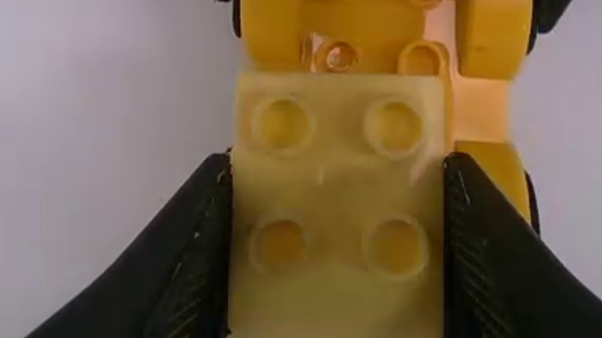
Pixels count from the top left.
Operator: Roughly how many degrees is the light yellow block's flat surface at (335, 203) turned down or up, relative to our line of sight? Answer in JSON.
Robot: {"direction": "down", "degrees": 3}
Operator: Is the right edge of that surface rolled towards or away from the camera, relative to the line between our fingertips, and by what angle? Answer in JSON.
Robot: {"direction": "away", "degrees": 1}
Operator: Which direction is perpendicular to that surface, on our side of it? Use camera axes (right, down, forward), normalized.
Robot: x=-0.03, y=0.00, z=-1.00
